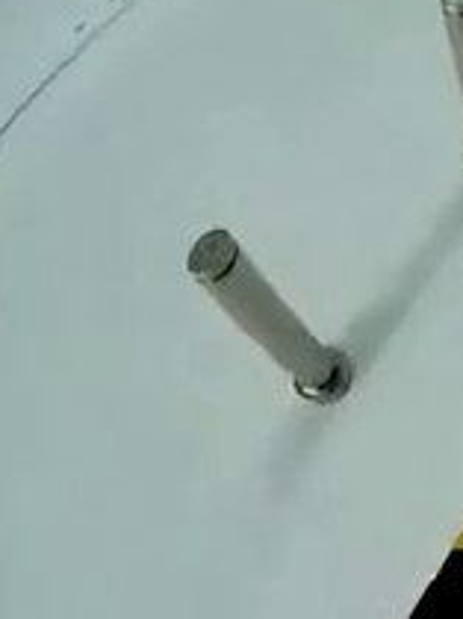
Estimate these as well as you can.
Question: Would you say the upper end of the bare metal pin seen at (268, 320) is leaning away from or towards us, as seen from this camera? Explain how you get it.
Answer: Ends: upper (199, 239); lower (341, 396)
Axis, lower to upper (right, down, forward): x=-0.51, y=-0.50, z=-0.71
Result: towards

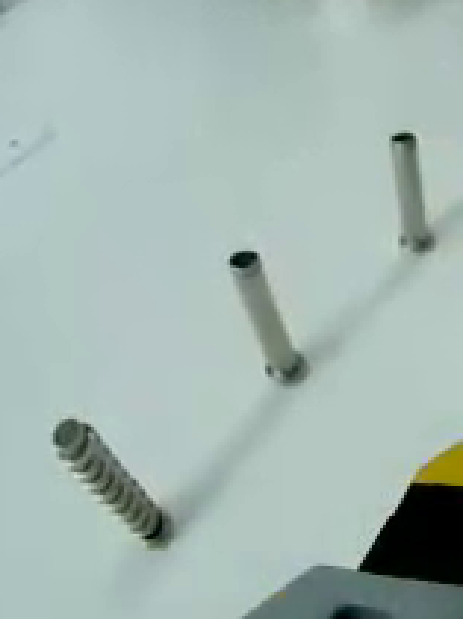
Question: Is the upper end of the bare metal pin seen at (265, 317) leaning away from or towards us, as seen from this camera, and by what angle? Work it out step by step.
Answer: Ends: upper (240, 250); lower (292, 382)
Axis, lower to upper (right, down, forward): x=-0.30, y=-0.70, z=-0.65
Result: towards by 43°

